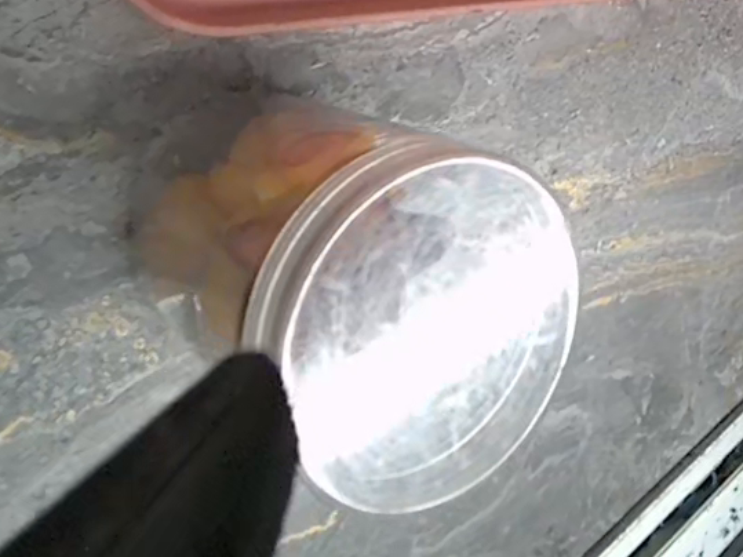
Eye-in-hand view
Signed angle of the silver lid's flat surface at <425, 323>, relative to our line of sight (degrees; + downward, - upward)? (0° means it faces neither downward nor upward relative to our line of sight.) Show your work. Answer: Normal (right, down, forward): (0.36, 0.27, -0.89)
Result: 19
